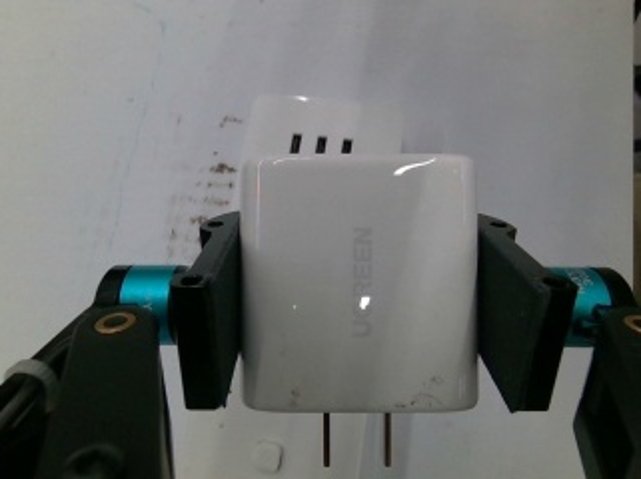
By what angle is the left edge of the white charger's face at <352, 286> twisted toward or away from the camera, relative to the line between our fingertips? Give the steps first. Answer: Normal (right, down, forward): [-0.02, -0.06, -1.00]
Line between the fingertips: [1.00, 0.00, 0.02]
Result: 2° away.
